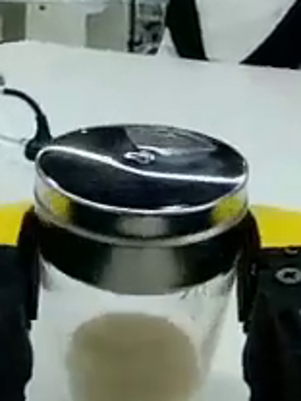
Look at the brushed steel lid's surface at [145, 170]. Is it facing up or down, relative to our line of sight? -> Up
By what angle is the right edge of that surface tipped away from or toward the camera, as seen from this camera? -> Away by 5 degrees
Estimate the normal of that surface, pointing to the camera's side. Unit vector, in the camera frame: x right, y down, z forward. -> [0.05, -0.82, -0.57]
